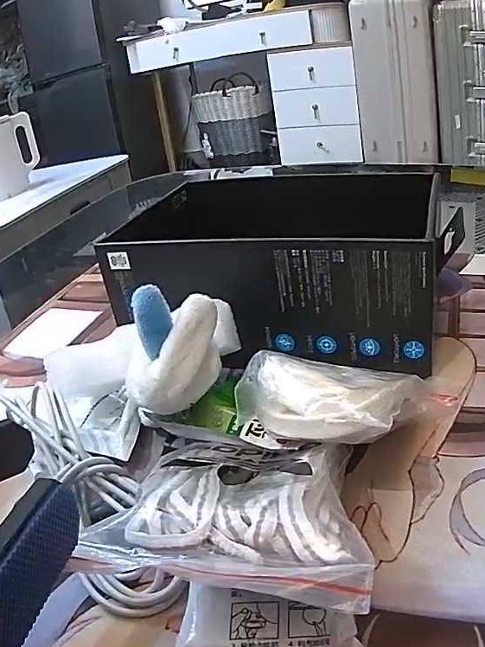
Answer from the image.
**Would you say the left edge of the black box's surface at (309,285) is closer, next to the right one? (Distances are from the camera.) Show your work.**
Normal (right, down, forward): [-0.35, 0.49, -0.80]
Result: No.

